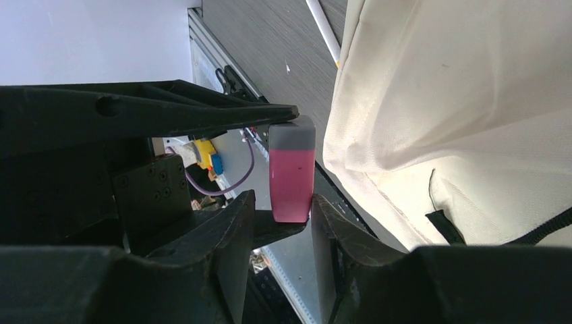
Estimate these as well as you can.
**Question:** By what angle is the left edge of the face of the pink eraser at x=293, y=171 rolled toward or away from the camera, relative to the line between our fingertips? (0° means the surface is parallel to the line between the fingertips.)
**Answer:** 0 deg

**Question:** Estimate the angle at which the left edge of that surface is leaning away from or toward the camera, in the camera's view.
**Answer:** Toward by 2 deg

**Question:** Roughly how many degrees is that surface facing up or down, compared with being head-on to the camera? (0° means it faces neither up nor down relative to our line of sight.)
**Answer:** Down by 19 deg

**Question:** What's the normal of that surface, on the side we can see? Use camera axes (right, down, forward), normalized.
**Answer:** [0.00, 0.30, -0.96]

